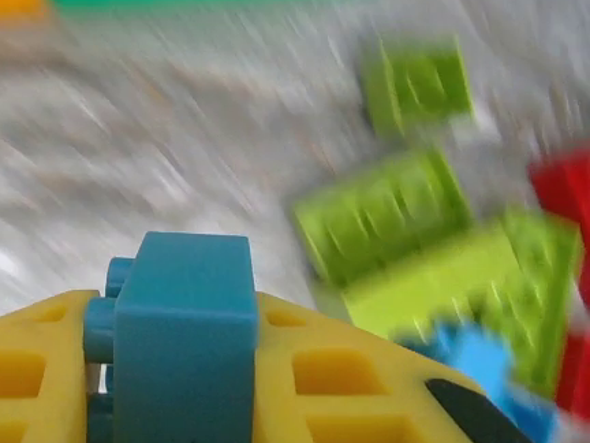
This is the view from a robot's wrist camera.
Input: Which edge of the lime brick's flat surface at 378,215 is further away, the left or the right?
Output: right
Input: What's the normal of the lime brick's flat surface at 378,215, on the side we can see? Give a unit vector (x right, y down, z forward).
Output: x=0.36, y=0.03, z=-0.93
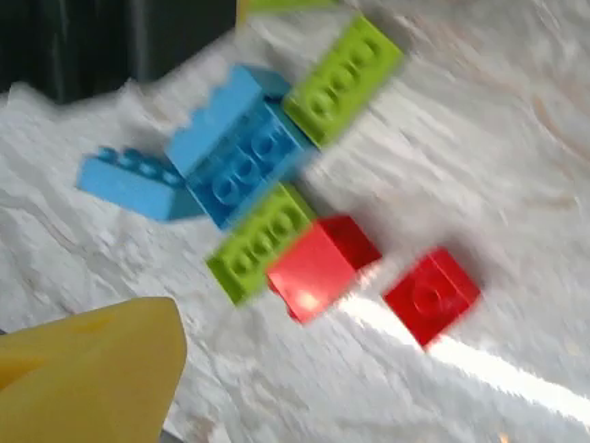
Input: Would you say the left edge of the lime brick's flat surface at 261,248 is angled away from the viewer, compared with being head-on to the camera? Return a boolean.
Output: true
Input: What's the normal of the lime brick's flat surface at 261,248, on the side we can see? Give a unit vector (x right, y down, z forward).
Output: x=-0.50, y=0.16, z=-0.85
